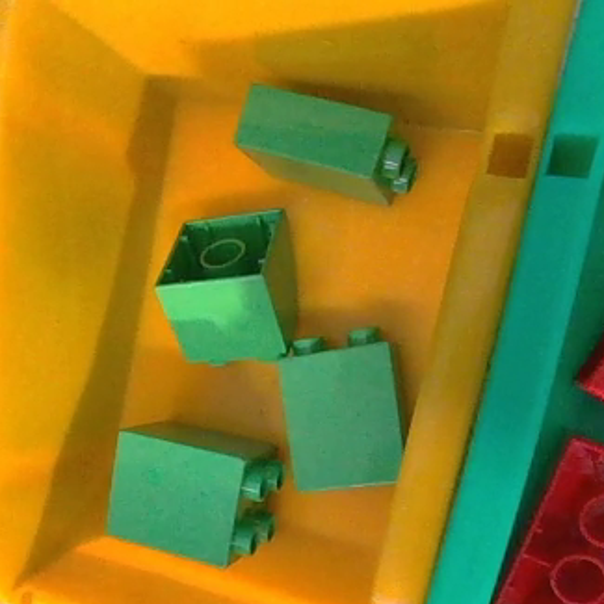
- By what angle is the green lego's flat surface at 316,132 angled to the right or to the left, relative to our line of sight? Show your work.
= Normal (right, down, forward): x=-0.28, y=-0.05, z=-0.96
Result: 16° to the left.
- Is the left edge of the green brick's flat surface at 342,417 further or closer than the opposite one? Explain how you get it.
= Normal (right, down, forward): x=-0.28, y=-0.08, z=-0.96
Result: Further.
